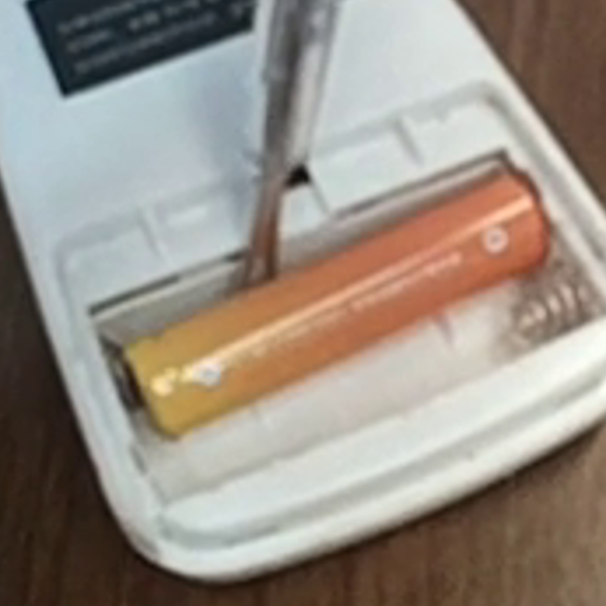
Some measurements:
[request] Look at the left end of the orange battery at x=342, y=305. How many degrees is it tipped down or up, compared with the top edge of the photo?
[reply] Down by 26 deg.
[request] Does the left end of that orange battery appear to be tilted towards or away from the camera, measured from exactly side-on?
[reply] Towards the camera.
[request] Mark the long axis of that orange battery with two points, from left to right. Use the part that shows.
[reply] x=139, y=399 and x=542, y=207
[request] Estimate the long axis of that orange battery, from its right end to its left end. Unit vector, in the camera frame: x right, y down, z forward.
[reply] [-0.88, 0.42, -0.21]
